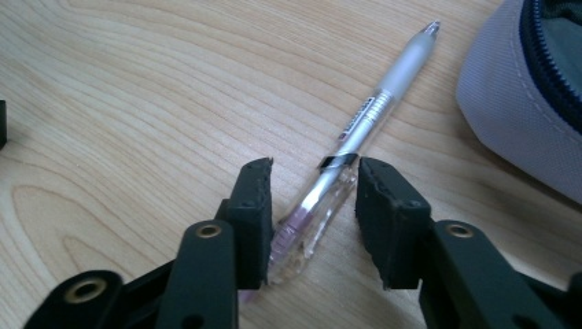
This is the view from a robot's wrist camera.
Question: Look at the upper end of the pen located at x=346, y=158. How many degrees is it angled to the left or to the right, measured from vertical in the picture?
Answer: 33° right

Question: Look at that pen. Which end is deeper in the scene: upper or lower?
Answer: Upper

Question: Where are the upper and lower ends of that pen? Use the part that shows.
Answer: x=433, y=20 and x=267, y=281

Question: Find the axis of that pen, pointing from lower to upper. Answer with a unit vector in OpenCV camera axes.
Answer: (0.55, -0.79, 0.27)

